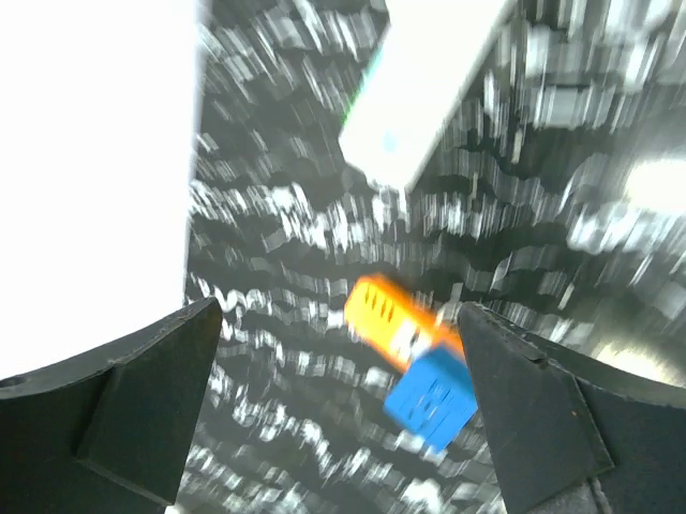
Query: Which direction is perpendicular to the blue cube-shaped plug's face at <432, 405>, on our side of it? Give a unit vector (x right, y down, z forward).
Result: [-0.52, -0.01, -0.86]
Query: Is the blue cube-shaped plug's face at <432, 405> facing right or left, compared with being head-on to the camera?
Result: Left
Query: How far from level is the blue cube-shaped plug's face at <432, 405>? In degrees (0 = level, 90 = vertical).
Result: 4°
